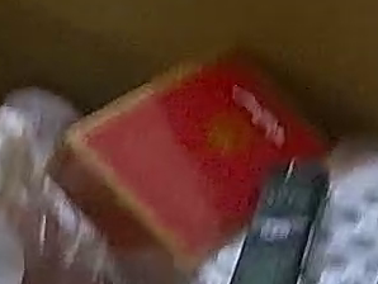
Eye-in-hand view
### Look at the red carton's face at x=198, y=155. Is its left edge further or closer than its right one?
closer

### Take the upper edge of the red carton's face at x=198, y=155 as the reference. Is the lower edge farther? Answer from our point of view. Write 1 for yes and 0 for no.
0

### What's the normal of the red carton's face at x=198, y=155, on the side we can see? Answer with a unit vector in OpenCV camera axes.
[0.45, -0.52, -0.73]

